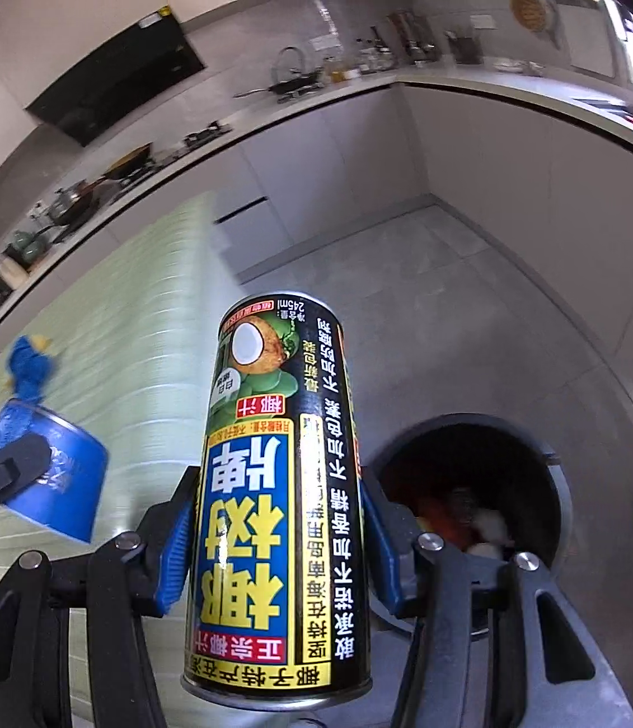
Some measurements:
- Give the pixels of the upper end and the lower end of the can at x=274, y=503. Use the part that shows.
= x=275, y=292 and x=272, y=707
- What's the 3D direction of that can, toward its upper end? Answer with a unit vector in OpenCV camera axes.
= (-0.06, -0.79, 0.60)
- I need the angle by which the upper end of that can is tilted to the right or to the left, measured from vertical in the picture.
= 0°.
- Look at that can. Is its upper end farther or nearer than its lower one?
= Farther.
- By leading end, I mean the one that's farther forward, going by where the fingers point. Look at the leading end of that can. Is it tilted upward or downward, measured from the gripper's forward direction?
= Upward.
